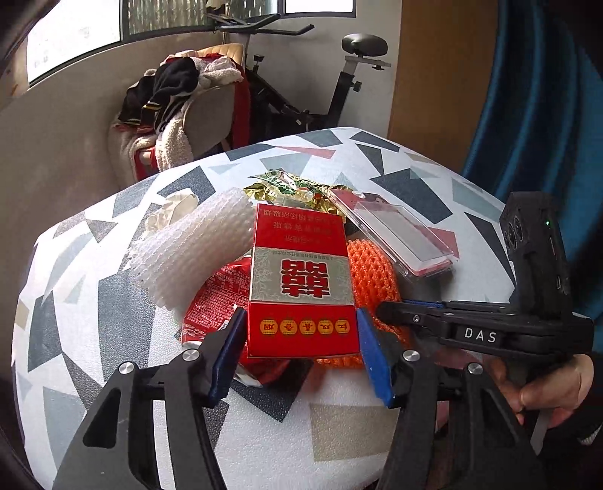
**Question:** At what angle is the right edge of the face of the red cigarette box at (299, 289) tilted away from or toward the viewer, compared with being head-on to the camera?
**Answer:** away by 16 deg

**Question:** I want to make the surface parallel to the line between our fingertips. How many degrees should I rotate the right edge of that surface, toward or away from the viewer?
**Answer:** turn it toward the viewer by 14 deg

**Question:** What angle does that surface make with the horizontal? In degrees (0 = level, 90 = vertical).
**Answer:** 19 deg

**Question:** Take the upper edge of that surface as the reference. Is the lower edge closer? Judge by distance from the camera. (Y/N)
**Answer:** Y

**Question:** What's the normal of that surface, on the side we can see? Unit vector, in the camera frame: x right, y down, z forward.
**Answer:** [0.26, -0.53, -0.81]

